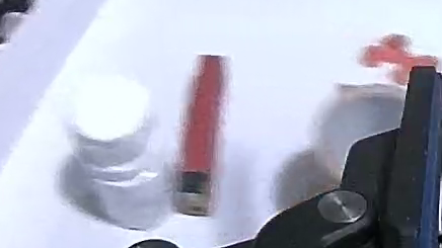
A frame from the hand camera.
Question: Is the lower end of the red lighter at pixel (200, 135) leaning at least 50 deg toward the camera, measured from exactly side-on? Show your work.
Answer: Ends: lower (190, 215); upper (213, 54)
Axis, upper to lower (right, down, forward): (-0.11, 0.78, -0.62)
Result: No

